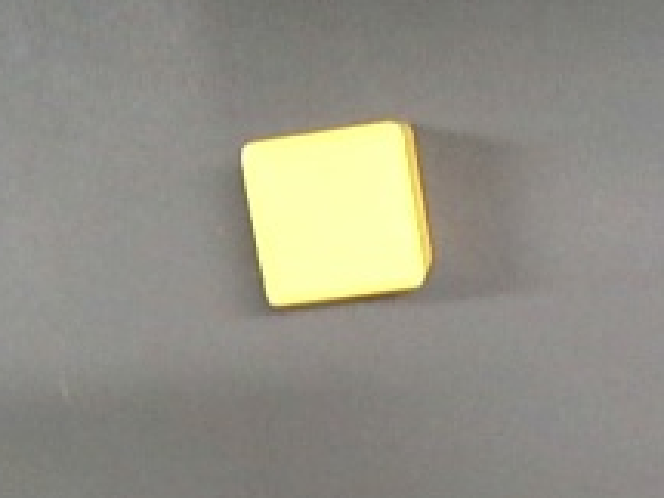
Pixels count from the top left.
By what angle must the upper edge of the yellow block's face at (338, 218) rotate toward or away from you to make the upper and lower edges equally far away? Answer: Turn it 2 deg away from me.
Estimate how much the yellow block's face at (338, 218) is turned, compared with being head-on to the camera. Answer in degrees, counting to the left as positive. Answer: 3
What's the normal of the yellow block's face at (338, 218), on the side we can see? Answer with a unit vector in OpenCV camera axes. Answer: (-0.06, 0.06, -1.00)
